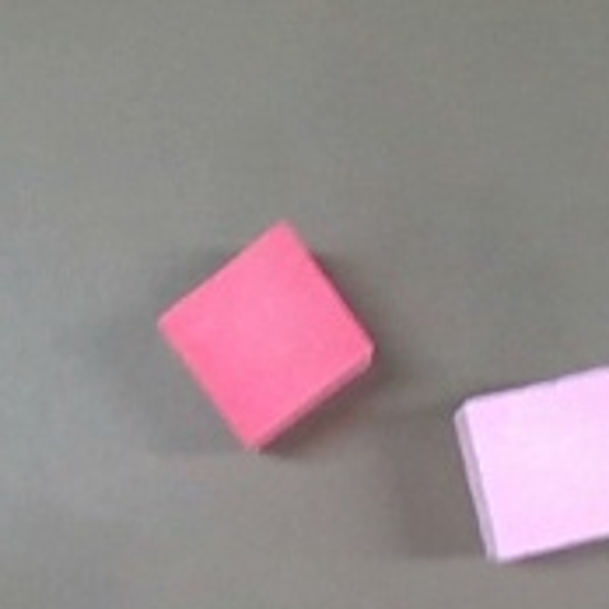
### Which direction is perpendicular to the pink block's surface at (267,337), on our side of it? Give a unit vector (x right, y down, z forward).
(-0.02, -0.14, -0.99)

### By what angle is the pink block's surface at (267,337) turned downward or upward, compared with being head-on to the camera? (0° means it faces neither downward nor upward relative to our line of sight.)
7 degrees upward

